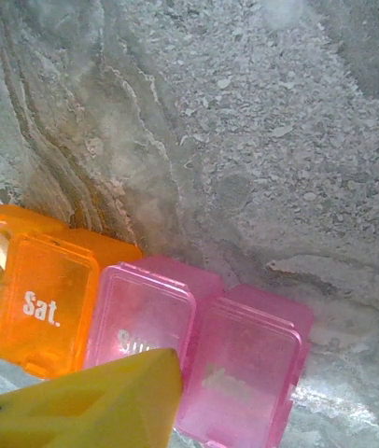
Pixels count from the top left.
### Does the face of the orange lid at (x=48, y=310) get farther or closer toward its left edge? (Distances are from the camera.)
Farther

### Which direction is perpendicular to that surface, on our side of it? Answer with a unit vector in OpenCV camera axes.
(-0.47, 0.05, -0.88)

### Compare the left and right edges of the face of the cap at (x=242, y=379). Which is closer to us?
The right edge

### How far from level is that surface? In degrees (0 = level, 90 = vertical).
2 deg

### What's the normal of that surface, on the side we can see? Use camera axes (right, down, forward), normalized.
(-0.49, 0.06, -0.87)

